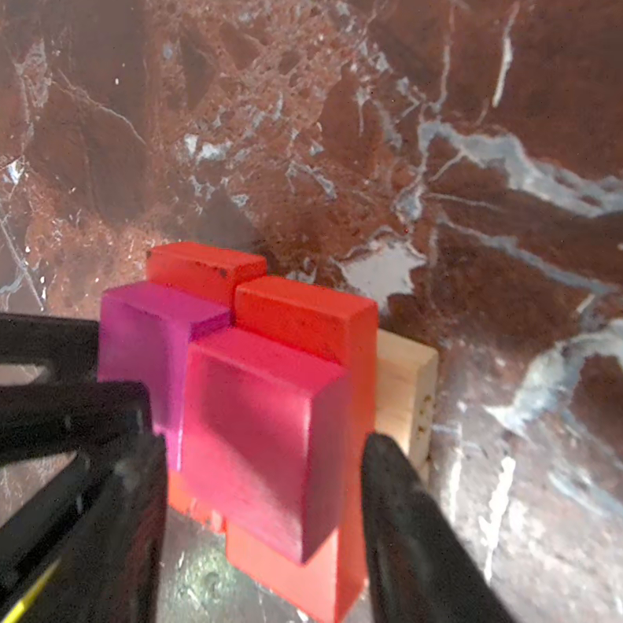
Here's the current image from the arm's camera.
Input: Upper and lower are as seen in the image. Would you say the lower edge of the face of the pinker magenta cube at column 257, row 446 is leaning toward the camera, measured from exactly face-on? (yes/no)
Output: No.
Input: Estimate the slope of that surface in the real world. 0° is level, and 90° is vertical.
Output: 2 deg.
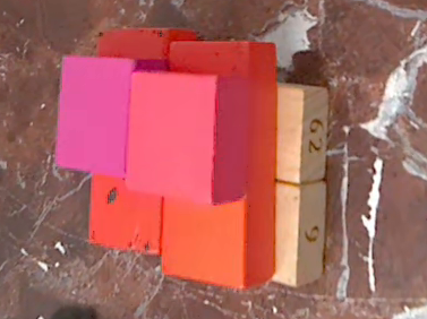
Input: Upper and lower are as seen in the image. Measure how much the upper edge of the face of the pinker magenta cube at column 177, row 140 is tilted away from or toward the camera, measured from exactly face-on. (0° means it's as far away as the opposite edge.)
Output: Toward the camera by 4 deg.
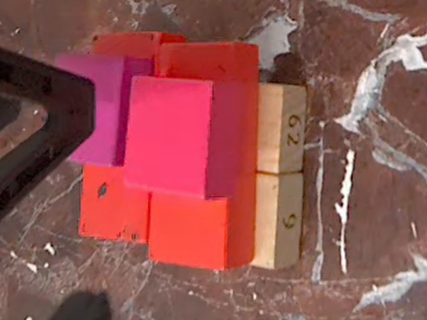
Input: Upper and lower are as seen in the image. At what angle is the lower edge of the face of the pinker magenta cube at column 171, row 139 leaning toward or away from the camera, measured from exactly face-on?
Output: Away from the camera by 1 deg.
